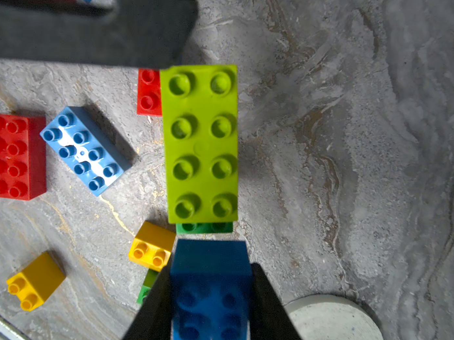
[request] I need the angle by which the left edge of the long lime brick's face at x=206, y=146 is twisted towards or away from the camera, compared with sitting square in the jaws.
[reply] Towards by 1°.
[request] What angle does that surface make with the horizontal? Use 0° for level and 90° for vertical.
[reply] 1°.
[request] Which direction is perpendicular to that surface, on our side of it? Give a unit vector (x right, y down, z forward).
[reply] (0.09, 0.22, -0.97)
